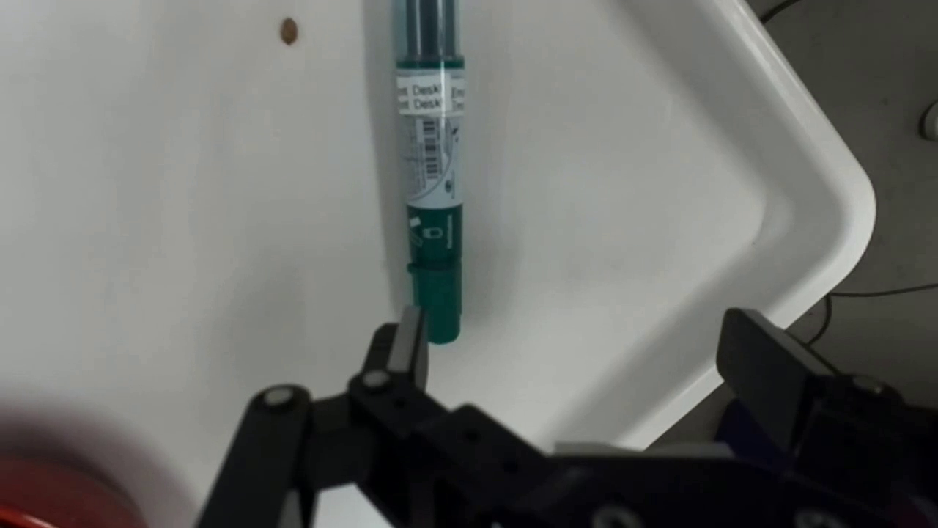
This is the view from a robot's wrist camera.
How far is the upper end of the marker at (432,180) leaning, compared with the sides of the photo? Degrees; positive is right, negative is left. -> -1
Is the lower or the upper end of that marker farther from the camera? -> the lower end
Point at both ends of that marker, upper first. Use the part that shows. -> (427,0) and (436,344)
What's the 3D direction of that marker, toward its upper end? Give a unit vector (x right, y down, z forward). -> [0.00, -0.93, -0.36]
